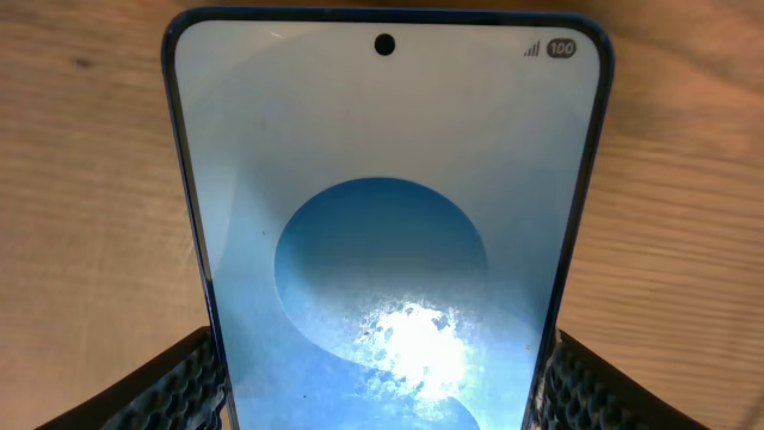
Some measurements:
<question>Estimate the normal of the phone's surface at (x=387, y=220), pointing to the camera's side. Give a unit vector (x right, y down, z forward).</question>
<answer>[-0.03, 0.36, -0.93]</answer>
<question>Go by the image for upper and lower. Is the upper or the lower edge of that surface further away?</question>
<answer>the lower edge</answer>
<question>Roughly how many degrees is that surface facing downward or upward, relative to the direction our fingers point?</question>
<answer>upward by 5°</answer>
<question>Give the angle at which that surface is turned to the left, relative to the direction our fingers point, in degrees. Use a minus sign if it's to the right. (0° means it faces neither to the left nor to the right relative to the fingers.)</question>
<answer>1</answer>
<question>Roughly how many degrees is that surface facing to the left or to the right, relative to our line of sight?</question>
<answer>to the left by 1°</answer>
